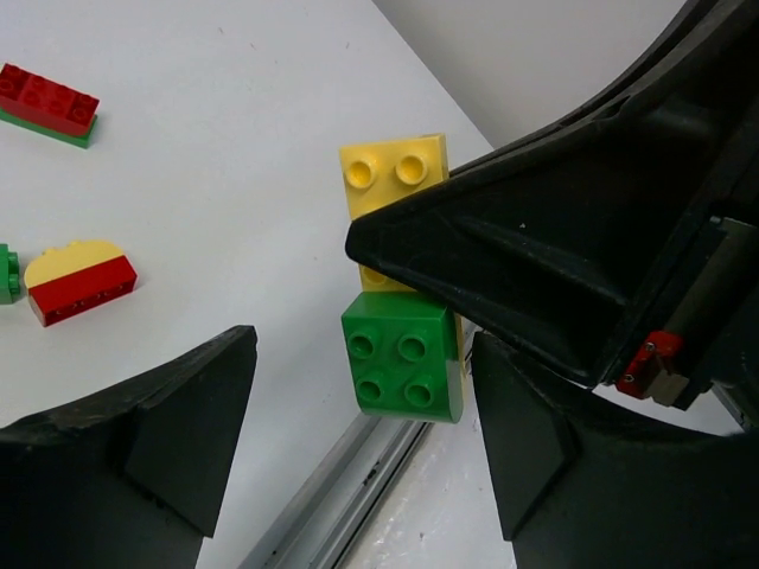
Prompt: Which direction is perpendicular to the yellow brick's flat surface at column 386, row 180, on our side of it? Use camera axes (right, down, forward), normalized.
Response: (-0.27, 0.25, -0.93)

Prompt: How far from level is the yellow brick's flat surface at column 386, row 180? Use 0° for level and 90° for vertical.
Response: 62 degrees

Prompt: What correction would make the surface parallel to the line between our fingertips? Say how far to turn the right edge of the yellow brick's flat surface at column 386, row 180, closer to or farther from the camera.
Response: Turn it 16 degrees farther from the camera

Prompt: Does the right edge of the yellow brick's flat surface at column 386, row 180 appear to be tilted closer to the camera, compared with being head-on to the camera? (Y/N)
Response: Y

